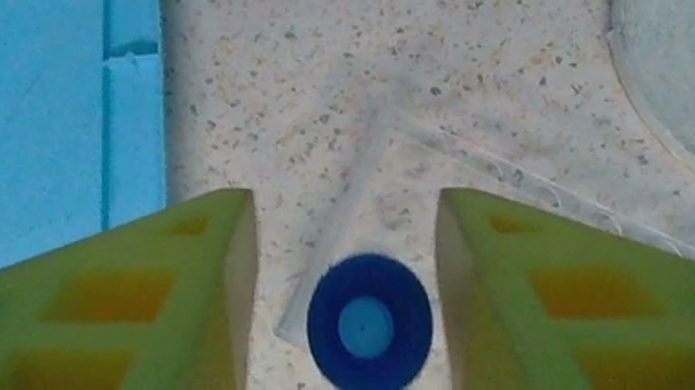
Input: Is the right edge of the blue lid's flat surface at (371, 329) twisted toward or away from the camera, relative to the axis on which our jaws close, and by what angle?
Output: toward by 4 degrees
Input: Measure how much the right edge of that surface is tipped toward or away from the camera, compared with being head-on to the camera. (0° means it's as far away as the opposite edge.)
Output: toward by 2 degrees
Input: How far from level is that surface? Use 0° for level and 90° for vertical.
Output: 11 degrees
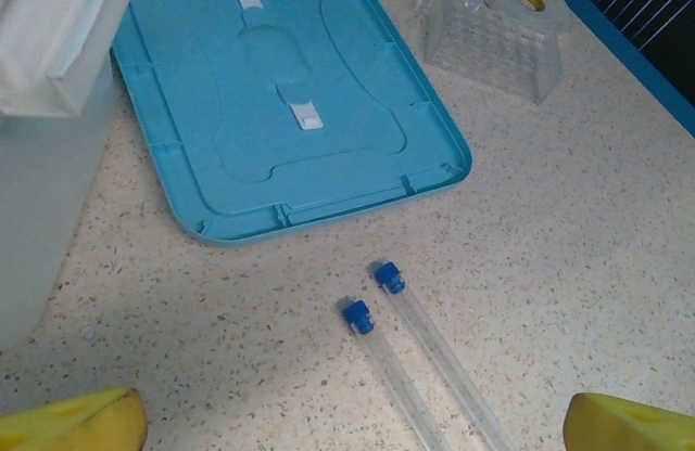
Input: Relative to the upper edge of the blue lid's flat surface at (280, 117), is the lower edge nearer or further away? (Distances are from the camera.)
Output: nearer
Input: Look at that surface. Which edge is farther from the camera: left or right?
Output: right
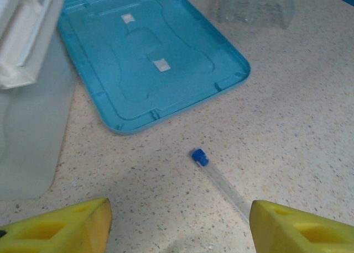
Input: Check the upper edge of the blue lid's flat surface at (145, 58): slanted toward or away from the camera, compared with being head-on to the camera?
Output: away
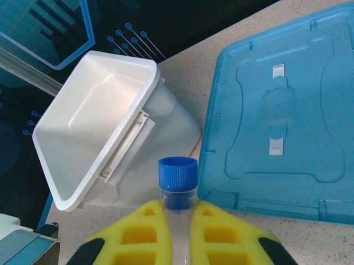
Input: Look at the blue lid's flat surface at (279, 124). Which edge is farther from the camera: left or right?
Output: left
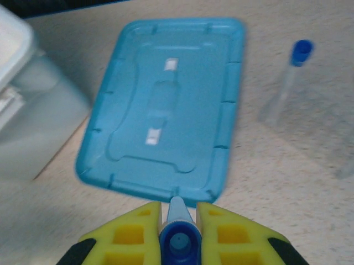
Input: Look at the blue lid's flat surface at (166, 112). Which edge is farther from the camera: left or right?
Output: left
